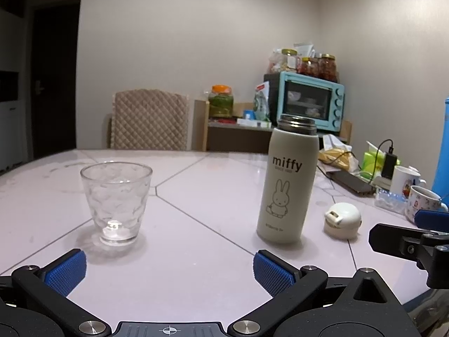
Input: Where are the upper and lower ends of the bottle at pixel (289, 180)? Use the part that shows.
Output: (299, 116) and (275, 242)
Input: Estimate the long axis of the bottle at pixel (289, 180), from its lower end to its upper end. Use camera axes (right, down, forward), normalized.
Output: (0.11, -0.96, -0.24)
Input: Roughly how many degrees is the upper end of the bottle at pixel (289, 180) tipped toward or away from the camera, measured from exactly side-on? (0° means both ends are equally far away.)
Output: 15° toward
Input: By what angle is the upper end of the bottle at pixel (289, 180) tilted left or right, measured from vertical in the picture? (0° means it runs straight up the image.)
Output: 10° right
